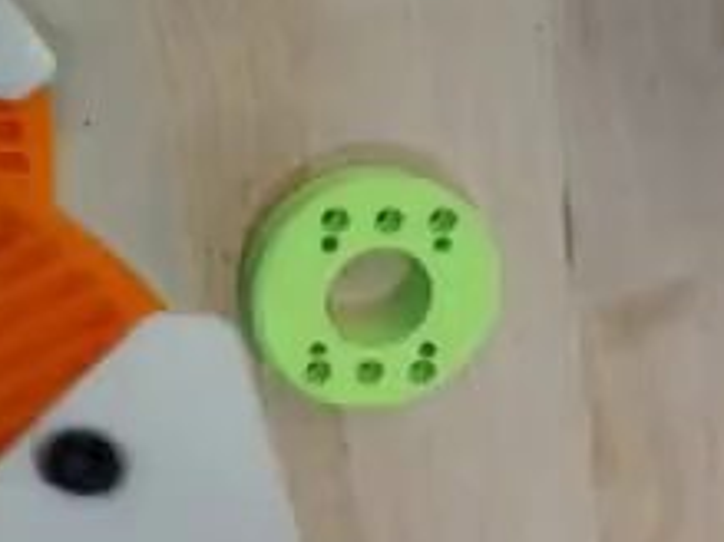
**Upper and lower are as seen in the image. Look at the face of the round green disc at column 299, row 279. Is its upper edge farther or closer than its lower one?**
Closer

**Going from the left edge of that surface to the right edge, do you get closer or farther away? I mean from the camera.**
Farther away

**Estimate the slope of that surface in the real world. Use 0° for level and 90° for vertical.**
1 degree

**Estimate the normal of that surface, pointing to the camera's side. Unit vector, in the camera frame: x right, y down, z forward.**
[0.39, 0.34, -0.86]

